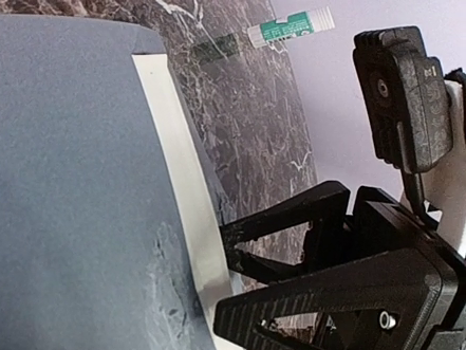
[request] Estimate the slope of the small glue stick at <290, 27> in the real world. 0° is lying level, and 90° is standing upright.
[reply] 89 deg.
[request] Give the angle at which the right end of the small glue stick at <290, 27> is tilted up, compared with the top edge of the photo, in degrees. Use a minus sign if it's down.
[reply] 15
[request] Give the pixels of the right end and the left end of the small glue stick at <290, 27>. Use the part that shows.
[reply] <332, 17> and <249, 39>
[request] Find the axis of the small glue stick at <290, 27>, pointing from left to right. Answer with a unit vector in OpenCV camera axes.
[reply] [0.92, -0.17, -0.34]
